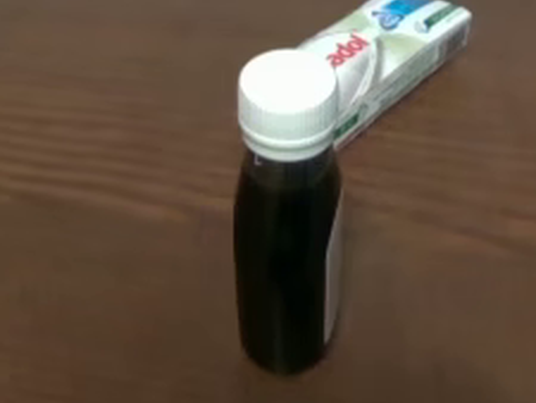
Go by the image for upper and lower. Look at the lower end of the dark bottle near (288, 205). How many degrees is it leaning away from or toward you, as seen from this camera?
Away by 38 degrees
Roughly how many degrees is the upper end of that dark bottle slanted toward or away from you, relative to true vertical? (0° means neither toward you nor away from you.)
Away by 9 degrees
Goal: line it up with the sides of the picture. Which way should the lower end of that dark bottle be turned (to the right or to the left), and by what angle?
Turn it right by 1 degree
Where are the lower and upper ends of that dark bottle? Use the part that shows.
(286, 373) and (290, 51)
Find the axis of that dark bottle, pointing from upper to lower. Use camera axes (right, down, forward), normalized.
(0.01, 0.81, 0.58)
